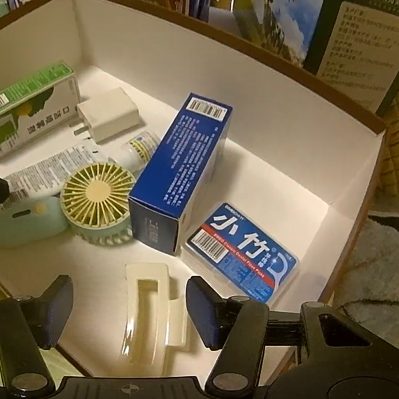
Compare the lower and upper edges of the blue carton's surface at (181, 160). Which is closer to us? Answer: Lower.
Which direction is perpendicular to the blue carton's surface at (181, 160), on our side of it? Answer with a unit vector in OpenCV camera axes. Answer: [0.13, -0.50, -0.86]
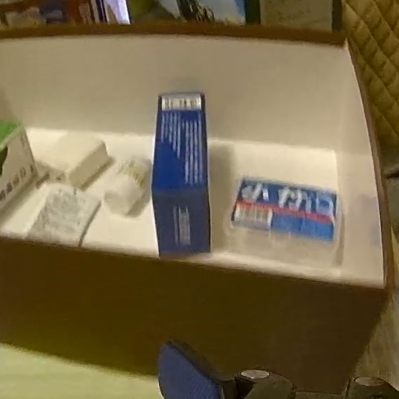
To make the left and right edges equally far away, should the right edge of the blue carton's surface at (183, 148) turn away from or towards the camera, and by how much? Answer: Turn it away from the camera by 4 degrees.
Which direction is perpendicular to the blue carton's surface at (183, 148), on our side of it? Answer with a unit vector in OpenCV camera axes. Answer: [-0.01, -0.72, -0.69]
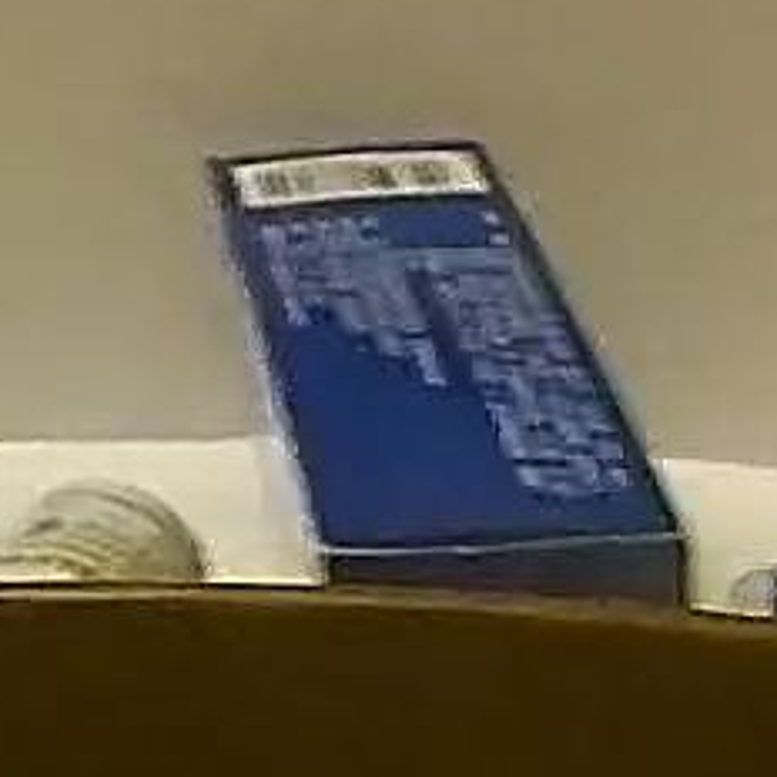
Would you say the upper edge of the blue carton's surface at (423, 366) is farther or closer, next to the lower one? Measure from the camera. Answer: Farther.
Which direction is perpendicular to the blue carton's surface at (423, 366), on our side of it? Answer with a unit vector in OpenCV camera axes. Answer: [-0.05, -0.89, -0.45]
